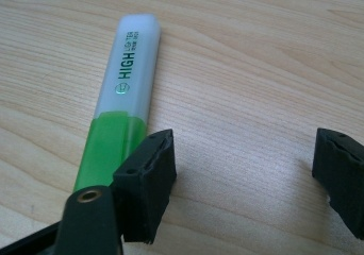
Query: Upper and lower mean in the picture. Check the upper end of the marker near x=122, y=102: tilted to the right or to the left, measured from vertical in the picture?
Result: To the right
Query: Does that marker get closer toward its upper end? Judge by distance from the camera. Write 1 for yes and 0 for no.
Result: 0
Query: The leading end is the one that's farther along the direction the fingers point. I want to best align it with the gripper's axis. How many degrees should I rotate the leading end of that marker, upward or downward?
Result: Turn it 40 degrees downward
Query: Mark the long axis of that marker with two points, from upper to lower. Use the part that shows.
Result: x=145, y=12 and x=99, y=193
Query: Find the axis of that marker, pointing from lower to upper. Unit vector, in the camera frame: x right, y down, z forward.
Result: x=0.06, y=-0.85, z=0.52
